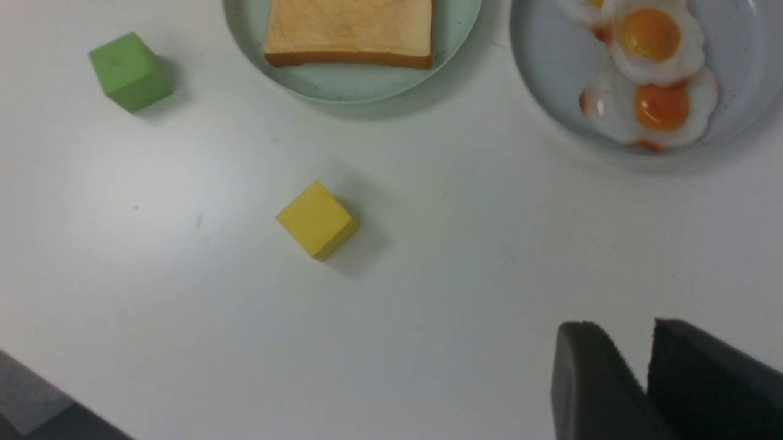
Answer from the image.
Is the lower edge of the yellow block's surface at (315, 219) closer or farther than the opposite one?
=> Closer.
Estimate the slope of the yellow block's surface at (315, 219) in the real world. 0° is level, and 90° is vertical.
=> 3 degrees.
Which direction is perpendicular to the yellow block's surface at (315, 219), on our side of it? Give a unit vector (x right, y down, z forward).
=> [-0.07, -0.16, -0.99]
